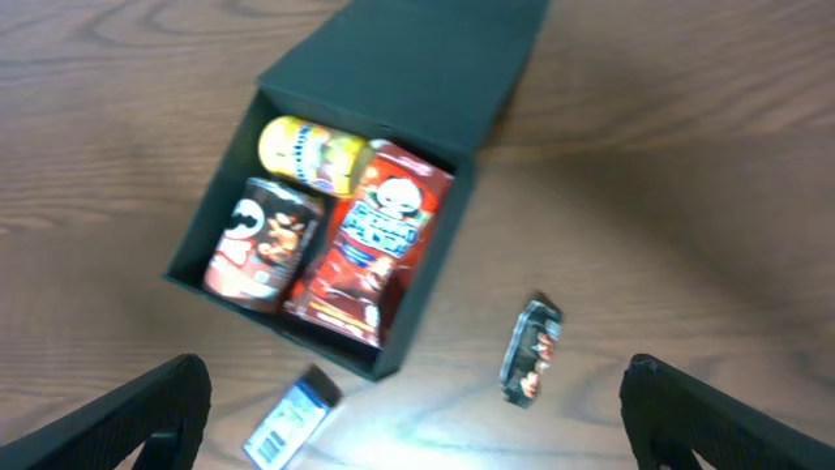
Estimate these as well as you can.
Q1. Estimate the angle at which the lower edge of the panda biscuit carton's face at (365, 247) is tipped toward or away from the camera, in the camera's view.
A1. 14 degrees toward.

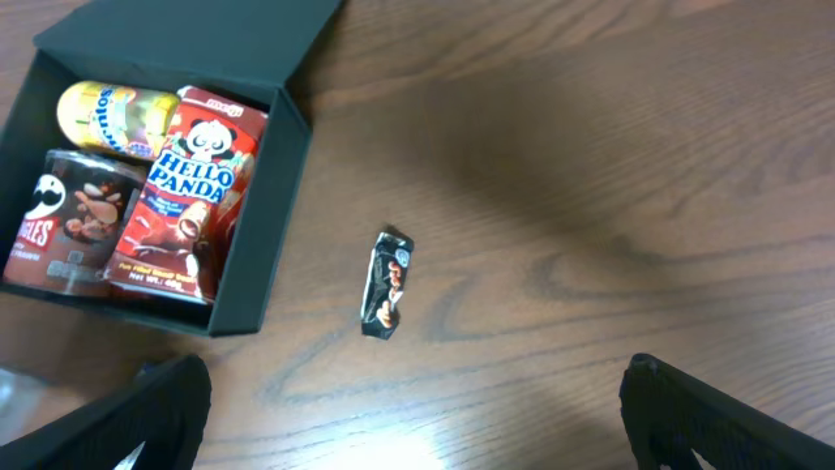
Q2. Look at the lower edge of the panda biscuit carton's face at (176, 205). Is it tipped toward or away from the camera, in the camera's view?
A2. Toward.

